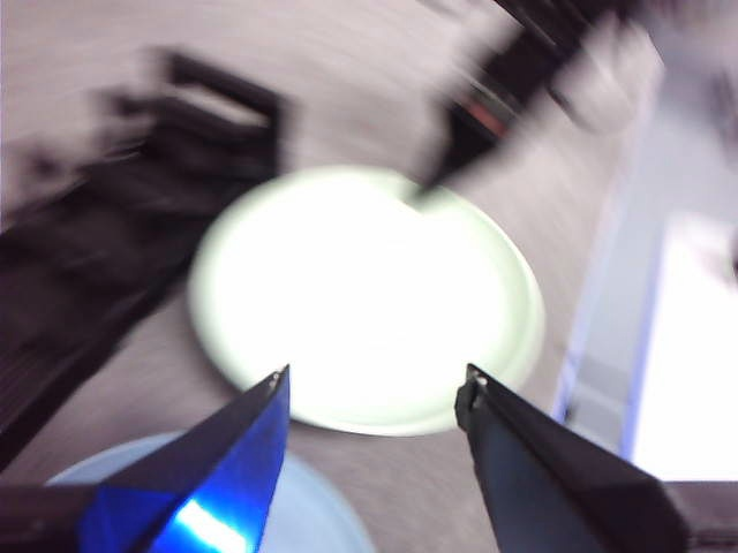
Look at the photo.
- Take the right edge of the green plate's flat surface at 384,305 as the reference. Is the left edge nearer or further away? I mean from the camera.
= Nearer
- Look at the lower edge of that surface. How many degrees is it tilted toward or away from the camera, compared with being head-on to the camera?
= 33° toward
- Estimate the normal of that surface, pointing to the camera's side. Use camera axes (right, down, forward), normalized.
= (0.14, -0.58, -0.80)
